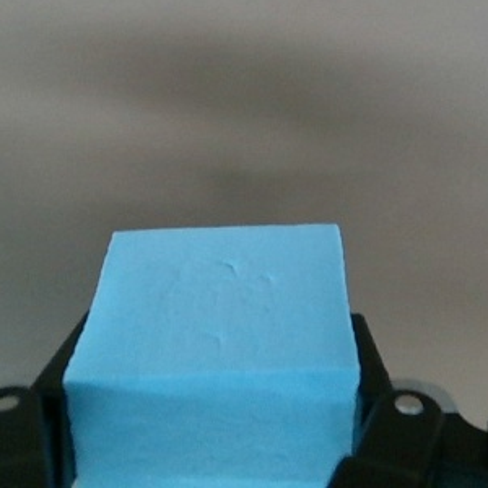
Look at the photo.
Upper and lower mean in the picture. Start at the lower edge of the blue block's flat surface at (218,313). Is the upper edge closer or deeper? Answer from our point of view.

deeper

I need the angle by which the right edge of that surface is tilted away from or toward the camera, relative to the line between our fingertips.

0°

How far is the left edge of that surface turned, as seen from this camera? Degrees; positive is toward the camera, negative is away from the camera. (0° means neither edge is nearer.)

-5

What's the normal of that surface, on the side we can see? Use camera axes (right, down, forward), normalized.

x=-0.04, y=-0.81, z=-0.58

